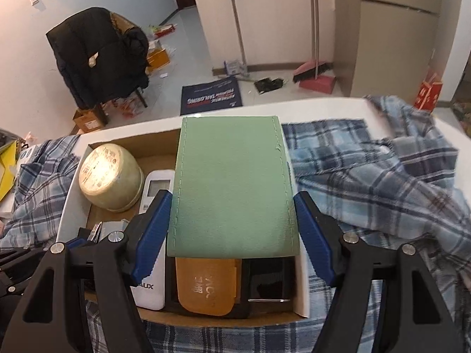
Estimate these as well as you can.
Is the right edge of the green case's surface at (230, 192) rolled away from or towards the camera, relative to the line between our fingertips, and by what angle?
0 degrees
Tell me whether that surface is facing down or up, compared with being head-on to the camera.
Up
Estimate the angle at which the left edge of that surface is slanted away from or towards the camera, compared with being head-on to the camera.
0 degrees
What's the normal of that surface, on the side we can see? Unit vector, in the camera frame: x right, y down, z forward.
(0.02, -0.43, -0.90)
